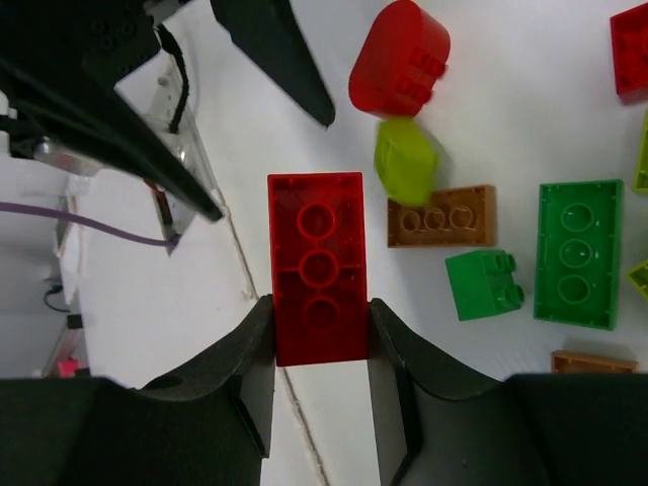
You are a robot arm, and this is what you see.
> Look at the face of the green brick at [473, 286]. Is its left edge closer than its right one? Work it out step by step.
Normal (right, down, forward): (-0.70, 0.01, -0.71)
Result: no
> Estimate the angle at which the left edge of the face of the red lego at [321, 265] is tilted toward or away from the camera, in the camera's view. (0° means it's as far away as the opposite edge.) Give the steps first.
Normal (right, down, forward): (0.08, -0.03, -1.00)
Result: 4 deg toward
